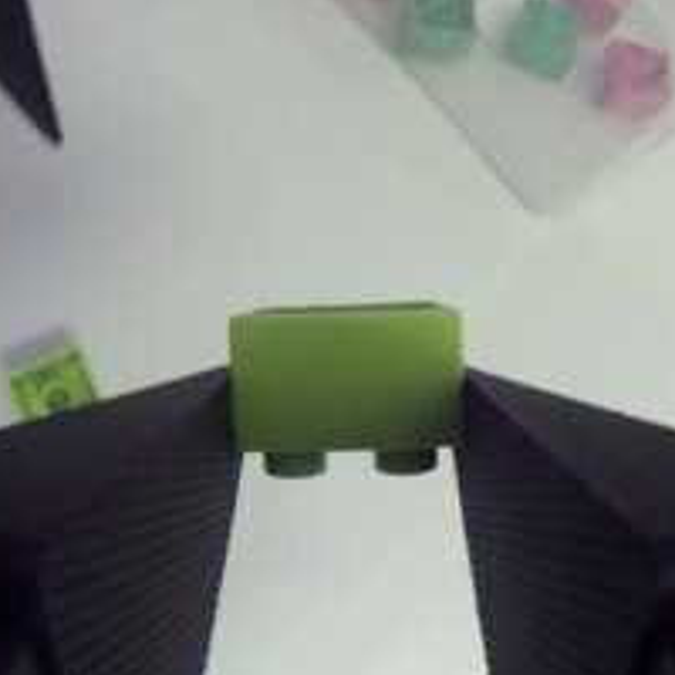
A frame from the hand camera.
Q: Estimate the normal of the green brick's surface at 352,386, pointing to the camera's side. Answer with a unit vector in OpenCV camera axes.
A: x=-0.02, y=0.16, z=-0.99
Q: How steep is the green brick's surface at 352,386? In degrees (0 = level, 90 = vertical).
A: 25 degrees
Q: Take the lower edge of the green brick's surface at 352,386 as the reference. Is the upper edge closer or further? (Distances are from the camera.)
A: closer
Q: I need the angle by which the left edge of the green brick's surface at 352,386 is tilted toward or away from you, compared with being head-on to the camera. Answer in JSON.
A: {"direction": "none", "degrees": 0}
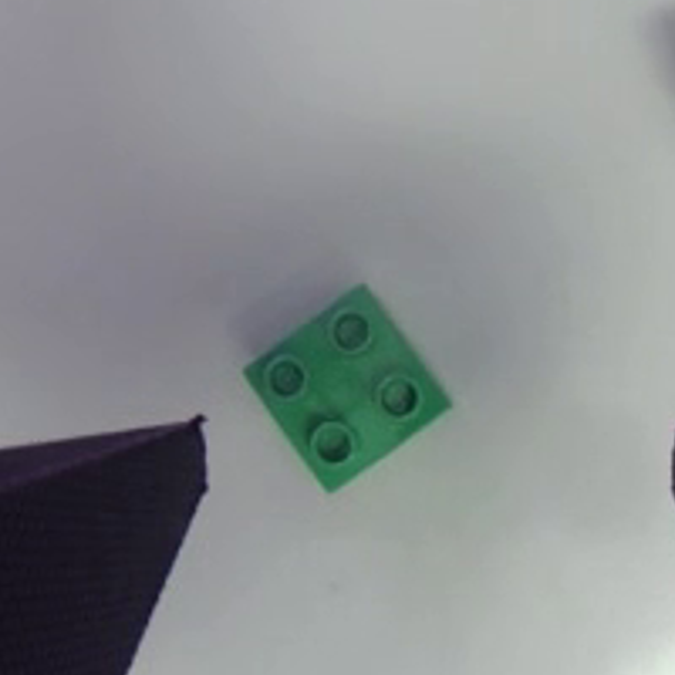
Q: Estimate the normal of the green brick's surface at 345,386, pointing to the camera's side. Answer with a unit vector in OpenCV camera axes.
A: x=-0.19, y=-0.04, z=-0.98
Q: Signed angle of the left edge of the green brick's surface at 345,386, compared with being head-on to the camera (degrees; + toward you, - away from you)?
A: -11
